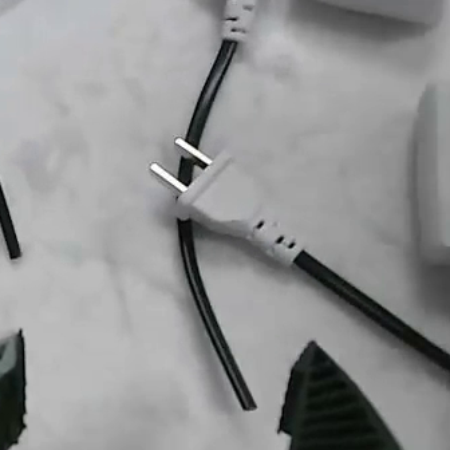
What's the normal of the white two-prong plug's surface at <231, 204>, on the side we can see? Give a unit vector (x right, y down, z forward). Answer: (0.22, -0.11, -0.97)
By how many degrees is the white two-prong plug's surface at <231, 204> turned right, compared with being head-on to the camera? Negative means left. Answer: 13
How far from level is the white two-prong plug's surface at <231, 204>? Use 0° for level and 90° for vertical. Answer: 19 deg
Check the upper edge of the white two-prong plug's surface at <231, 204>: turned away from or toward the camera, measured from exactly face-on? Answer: away
